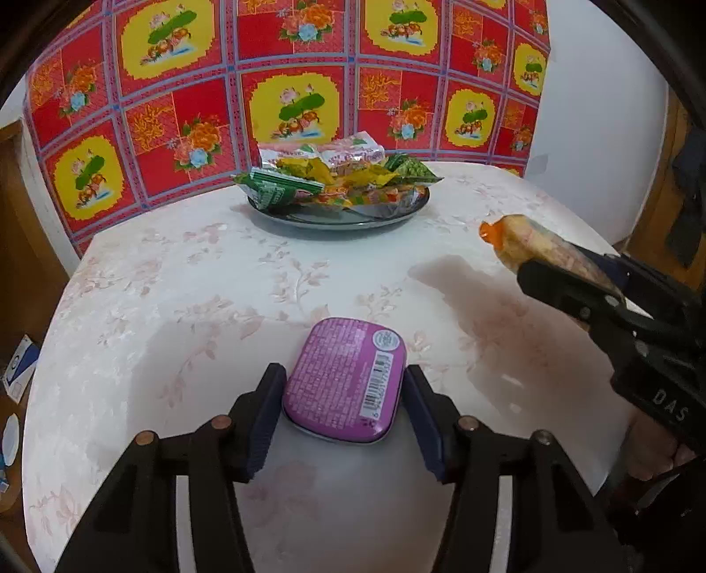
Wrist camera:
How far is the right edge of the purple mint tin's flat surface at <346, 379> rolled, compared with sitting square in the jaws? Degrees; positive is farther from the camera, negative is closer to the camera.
-2
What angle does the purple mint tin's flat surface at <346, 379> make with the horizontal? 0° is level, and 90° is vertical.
2°.
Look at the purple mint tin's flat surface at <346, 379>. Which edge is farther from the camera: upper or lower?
Upper.
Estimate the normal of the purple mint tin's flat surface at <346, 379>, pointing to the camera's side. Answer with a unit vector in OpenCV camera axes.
(0.01, -0.73, -0.69)
